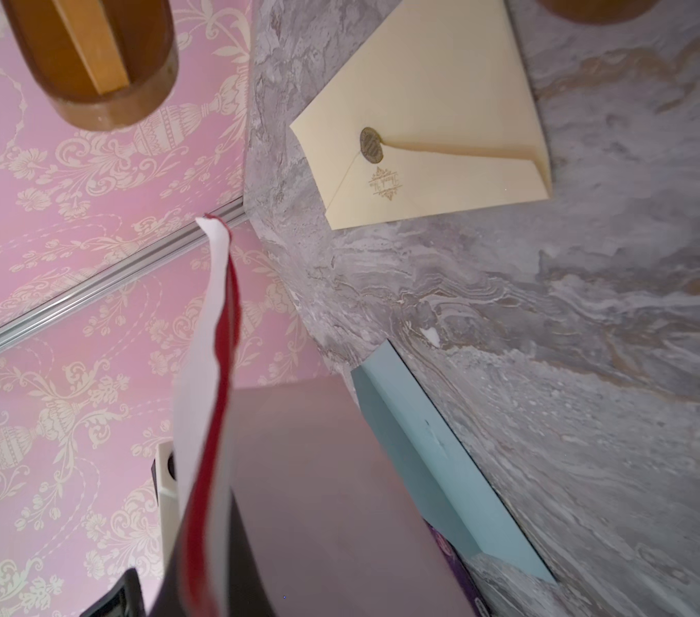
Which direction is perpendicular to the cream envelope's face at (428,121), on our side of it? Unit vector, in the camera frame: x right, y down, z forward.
x=-0.83, y=0.43, z=-0.36

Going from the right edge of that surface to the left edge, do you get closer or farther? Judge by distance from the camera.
Farther

